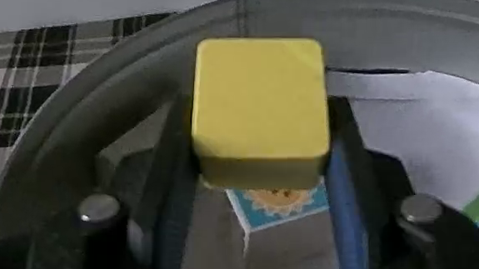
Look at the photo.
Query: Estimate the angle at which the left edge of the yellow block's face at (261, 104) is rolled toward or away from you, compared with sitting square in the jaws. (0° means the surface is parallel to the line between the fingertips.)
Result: Away by 2 deg.
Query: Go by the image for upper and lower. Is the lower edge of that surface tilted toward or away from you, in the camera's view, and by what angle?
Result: Toward by 24 deg.
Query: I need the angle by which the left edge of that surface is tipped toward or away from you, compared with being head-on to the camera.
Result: Away by 1 deg.
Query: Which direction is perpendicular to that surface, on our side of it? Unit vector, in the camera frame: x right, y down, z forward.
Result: [-0.05, -0.36, -0.93]
